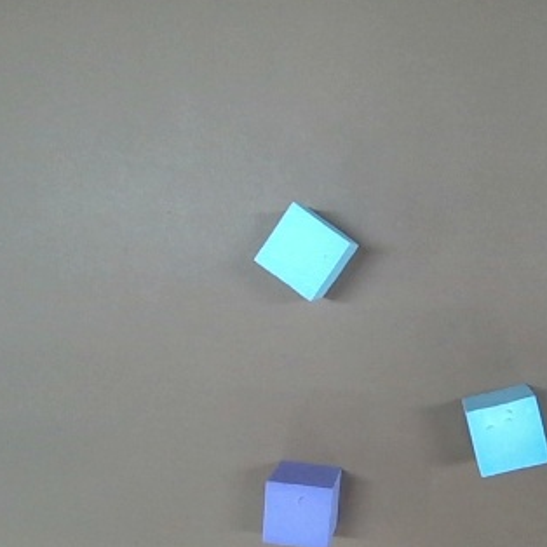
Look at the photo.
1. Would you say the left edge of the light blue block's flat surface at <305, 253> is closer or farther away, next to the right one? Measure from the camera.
Farther away.
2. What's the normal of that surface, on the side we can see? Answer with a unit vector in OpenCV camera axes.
[-0.22, 0.02, -0.98]
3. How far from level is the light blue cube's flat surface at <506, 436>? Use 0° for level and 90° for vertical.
1°.
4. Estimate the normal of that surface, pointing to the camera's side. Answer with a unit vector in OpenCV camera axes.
[-0.23, 0.01, -0.97]
